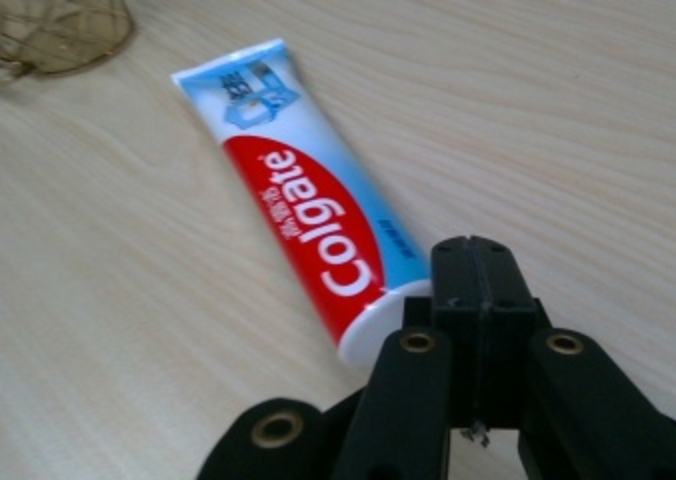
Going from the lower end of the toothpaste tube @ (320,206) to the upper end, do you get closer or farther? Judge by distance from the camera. farther
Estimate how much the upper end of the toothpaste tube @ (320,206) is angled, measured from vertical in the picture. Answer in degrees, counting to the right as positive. -31
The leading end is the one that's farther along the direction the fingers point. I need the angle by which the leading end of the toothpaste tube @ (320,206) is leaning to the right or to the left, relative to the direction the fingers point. to the left by 34 degrees
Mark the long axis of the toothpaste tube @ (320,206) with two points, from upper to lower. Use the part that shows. (225,50) and (403,343)
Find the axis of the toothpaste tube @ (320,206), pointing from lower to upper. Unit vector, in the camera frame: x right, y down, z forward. [-0.39, -0.65, 0.65]
